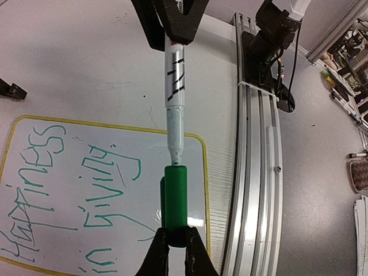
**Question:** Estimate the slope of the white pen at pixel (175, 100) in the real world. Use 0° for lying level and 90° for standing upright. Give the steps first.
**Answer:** Ends: upper (174, 35); lower (176, 165)
Axis, lower to upper (right, down, forward): (-0.01, -1.00, -0.09)
Up: (0.27, -0.41, -0.87)
Result: 29°

